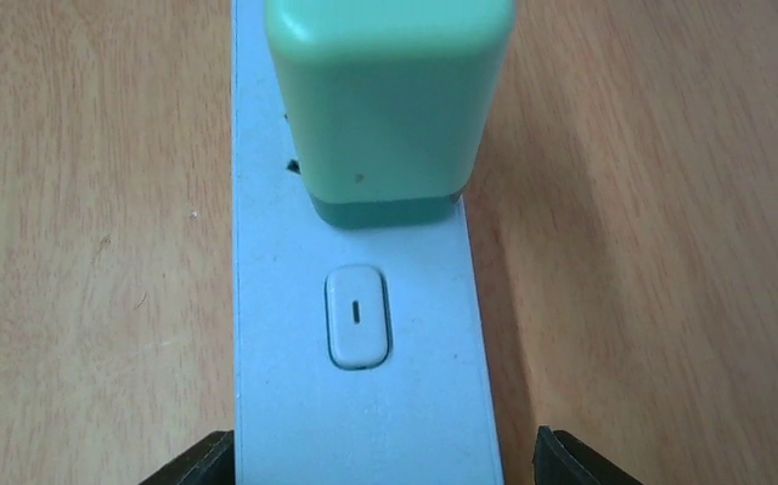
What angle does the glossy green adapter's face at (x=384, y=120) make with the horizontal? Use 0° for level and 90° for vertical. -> 90°
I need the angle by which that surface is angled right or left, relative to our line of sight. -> 7° right
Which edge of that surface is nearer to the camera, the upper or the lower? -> the upper edge
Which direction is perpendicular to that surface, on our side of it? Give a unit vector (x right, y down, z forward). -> [0.08, 0.93, -0.36]
